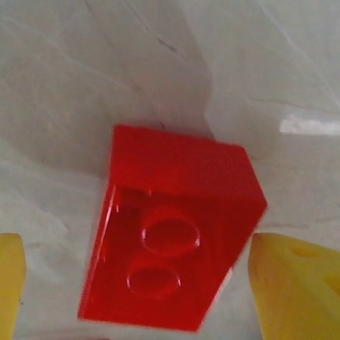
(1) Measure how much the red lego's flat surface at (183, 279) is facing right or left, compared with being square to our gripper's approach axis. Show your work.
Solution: Normal (right, down, forward): x=0.08, y=0.61, z=-0.79
Fingers: x=-0.08, y=-0.57, z=0.82
Result: 0°
